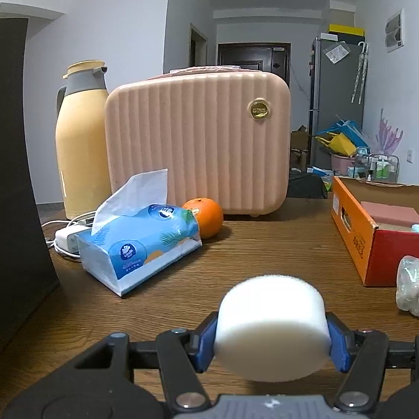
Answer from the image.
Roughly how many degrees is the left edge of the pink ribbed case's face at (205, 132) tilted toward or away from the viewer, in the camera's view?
11° away
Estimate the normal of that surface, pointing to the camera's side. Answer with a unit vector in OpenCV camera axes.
x=-0.17, y=0.34, z=-0.92
